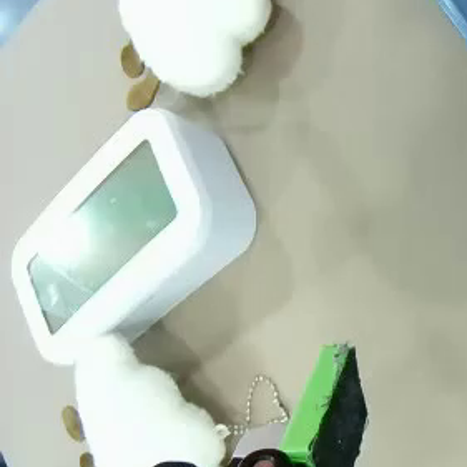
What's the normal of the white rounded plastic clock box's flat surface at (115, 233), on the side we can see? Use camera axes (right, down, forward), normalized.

(-0.56, -0.02, -0.83)

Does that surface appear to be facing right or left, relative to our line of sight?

left

